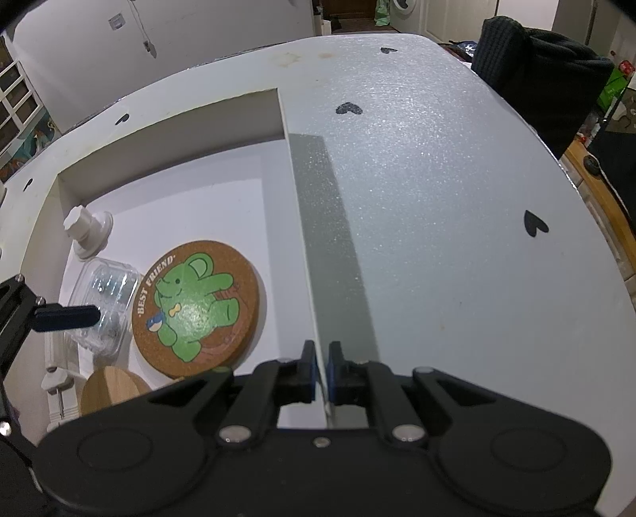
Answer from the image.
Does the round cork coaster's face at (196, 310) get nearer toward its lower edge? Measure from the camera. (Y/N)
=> Y
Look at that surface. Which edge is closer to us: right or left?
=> The right edge.
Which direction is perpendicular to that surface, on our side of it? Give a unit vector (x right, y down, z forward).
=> (-0.08, -0.48, -0.87)
